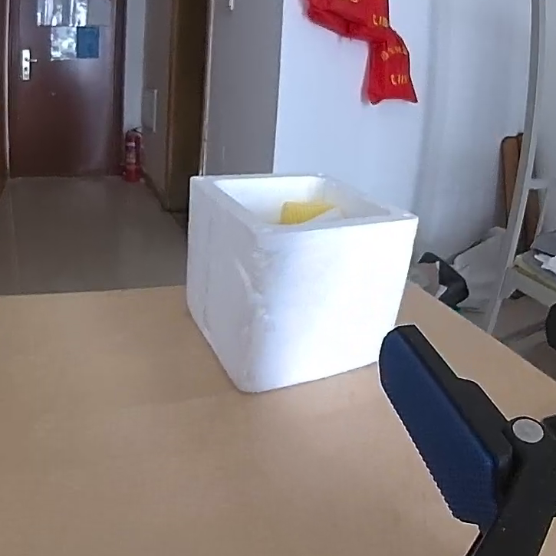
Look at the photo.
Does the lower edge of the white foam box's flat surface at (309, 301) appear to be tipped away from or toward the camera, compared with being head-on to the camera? Away.
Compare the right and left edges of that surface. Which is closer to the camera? Left.
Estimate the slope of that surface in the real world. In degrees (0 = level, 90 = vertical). 89°.
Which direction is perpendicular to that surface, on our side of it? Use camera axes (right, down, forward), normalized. x=0.44, y=0.44, z=-0.78
